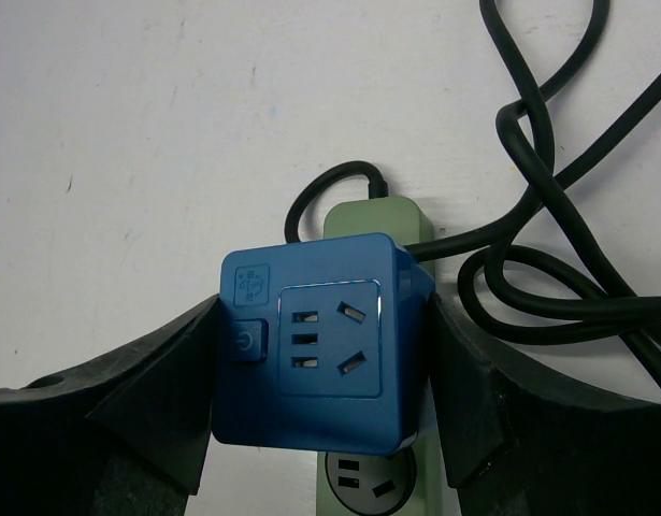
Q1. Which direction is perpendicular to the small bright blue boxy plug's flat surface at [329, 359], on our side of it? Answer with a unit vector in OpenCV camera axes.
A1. (-0.40, -0.28, -0.87)

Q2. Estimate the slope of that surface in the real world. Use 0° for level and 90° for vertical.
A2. 7 degrees

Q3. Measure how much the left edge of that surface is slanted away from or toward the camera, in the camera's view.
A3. 24 degrees away

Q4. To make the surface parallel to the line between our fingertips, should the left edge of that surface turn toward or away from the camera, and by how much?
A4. Turn it 21 degrees toward the camera

